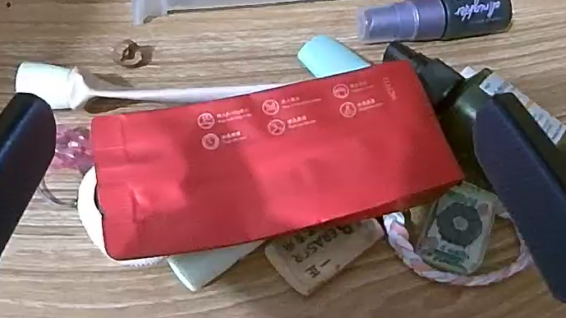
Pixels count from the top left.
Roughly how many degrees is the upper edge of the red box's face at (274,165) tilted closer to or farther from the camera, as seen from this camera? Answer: Farther by 18 degrees
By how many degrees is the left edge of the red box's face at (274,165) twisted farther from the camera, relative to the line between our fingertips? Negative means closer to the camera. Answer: -2
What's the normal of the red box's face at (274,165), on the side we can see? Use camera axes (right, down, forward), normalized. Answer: [0.07, -0.33, -0.94]
